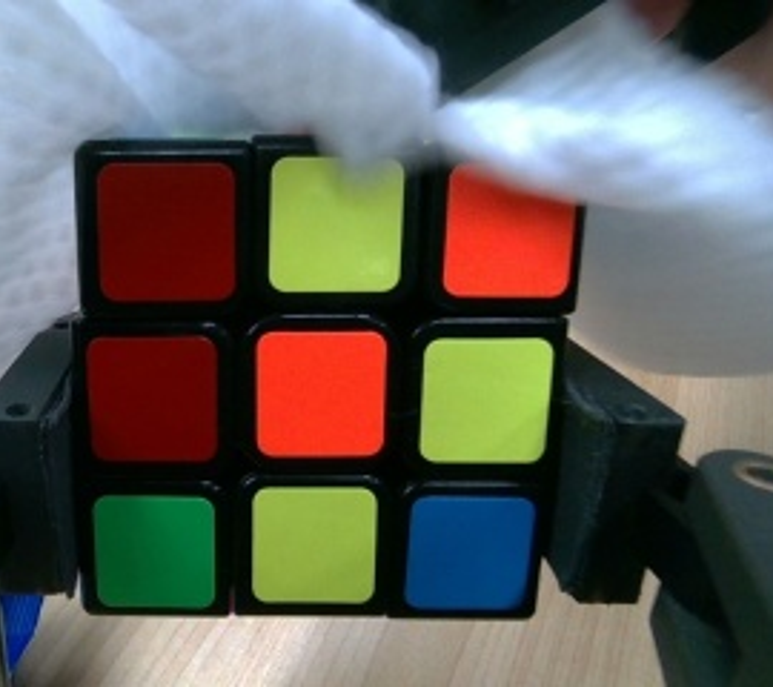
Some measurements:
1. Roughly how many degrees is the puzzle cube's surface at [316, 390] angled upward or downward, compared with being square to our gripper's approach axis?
8° upward.
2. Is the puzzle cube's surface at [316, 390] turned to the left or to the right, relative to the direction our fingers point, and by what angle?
2° to the left.
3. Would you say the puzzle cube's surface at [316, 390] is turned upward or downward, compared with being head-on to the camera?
Downward.
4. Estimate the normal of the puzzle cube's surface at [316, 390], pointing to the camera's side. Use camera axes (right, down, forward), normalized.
[0.21, 0.17, -0.96]
